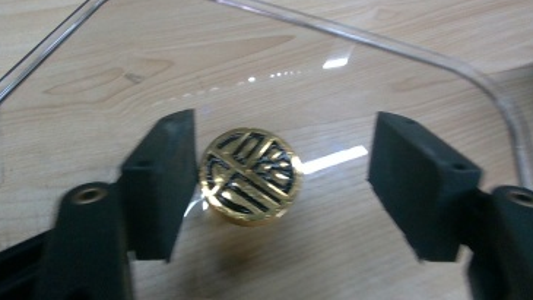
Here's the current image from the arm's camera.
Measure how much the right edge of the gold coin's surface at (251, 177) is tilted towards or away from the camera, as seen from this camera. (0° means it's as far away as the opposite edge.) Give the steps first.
Normal (right, down, forward): x=0.18, y=-0.41, z=-0.89
Result: Away from the camera by 8°.

